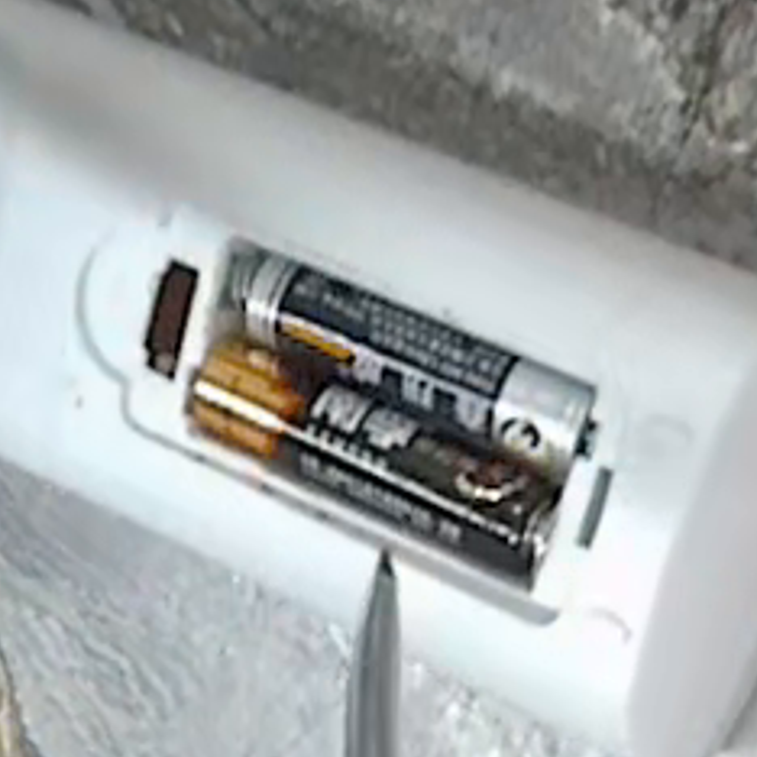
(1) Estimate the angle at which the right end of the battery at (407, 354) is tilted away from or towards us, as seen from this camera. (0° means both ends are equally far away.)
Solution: 23 degrees towards.
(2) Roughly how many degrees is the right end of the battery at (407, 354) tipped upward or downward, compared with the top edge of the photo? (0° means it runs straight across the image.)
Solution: 24 degrees down.
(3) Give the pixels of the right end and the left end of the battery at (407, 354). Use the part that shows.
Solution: (586, 434) and (225, 272)
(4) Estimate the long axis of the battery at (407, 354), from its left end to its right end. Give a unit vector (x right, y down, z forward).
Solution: [0.85, 0.35, -0.39]
